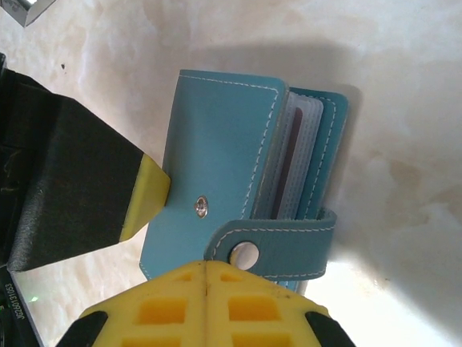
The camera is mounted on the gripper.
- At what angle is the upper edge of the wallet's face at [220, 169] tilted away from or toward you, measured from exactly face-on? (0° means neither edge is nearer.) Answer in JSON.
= {"direction": "away", "degrees": 5}
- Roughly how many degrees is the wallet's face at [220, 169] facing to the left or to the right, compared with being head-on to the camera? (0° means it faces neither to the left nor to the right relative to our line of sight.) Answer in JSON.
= {"direction": "left", "degrees": 48}
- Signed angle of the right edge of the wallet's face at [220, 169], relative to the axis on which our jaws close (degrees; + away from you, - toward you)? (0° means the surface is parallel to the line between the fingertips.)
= -50
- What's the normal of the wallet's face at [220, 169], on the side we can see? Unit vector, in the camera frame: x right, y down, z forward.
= x=-0.71, y=-0.05, z=-0.70
